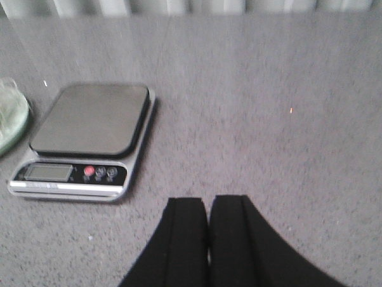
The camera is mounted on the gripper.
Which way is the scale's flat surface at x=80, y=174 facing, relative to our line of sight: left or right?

Left.

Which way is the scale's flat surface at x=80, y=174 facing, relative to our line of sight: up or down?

Up.

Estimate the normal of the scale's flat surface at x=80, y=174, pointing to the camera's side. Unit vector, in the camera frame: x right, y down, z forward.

[-0.09, -0.57, -0.82]

